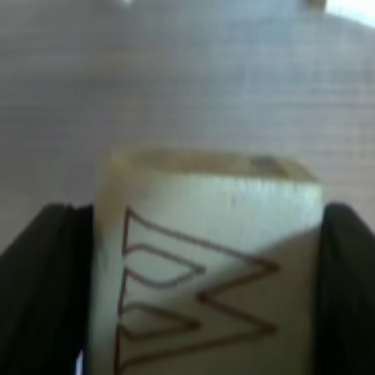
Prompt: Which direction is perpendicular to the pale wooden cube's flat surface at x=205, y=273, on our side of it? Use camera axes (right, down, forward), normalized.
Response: x=0.04, y=0.20, z=-0.98

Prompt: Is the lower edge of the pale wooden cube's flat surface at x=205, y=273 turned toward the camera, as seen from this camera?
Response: no

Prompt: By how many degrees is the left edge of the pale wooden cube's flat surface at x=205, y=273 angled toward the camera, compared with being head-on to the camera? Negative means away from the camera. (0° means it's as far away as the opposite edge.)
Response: 4

